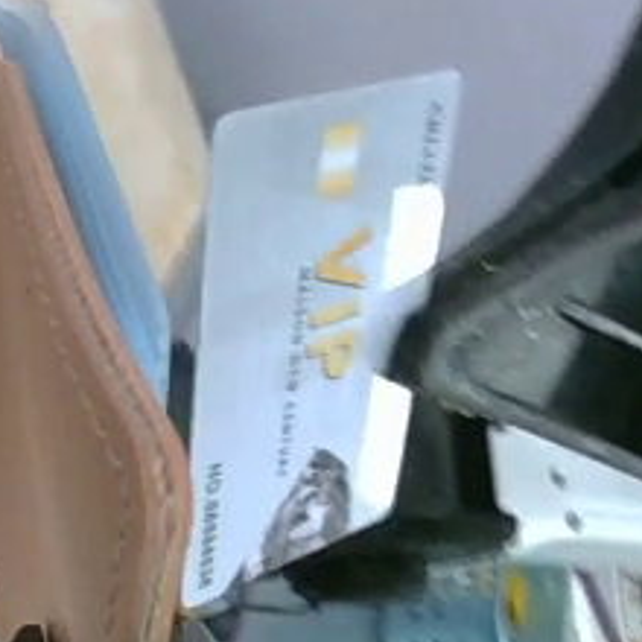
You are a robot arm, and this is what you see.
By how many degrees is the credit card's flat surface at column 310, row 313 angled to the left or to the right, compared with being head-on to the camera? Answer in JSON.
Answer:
{"direction": "right", "degrees": 45}
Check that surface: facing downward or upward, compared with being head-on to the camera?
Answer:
Down
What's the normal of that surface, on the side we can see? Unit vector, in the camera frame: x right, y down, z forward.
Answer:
[0.66, 0.35, -0.66]
